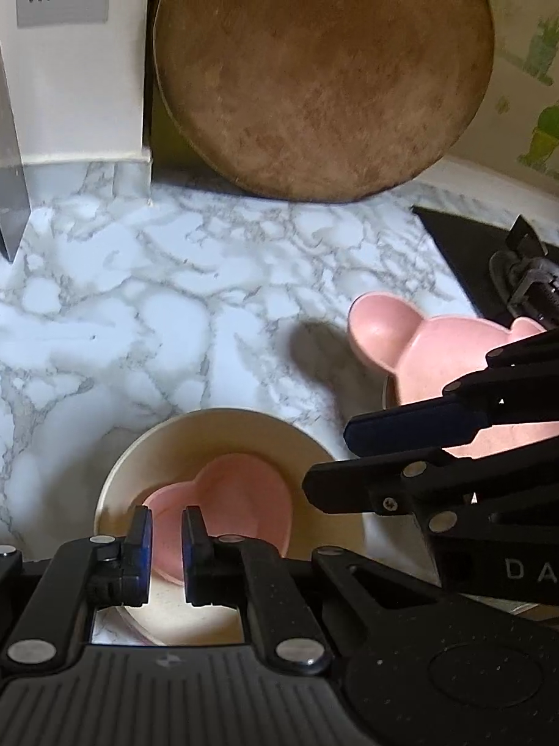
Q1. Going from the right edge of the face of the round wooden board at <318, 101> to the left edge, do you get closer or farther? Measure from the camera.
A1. closer

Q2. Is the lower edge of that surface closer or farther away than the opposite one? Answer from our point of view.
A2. farther away

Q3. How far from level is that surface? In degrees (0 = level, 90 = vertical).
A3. 87 deg

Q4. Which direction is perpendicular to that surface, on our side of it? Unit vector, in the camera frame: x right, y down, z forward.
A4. [0.28, 0.82, -0.49]

